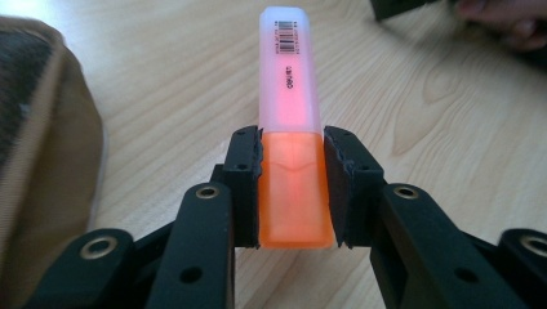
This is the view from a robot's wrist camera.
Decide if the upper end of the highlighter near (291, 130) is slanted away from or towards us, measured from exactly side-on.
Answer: Away.
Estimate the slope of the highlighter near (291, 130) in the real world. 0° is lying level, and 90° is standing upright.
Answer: 5°.
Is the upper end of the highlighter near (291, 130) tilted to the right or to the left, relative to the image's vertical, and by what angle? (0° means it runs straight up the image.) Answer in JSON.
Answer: {"direction": "left", "degrees": 4}
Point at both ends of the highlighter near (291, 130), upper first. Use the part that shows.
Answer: (283, 5) and (298, 248)
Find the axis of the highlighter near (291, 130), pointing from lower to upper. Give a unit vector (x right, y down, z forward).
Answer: (-0.02, -0.88, 0.47)
